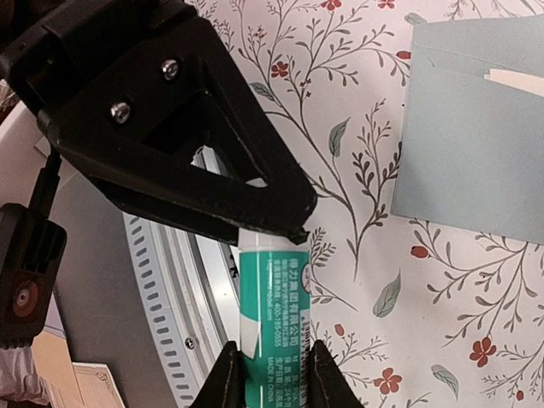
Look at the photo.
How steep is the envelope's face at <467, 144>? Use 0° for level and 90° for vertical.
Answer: 0°
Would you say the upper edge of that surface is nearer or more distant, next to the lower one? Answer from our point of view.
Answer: more distant
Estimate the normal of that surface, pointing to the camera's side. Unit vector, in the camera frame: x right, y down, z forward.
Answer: x=-0.44, y=-0.11, z=-0.89
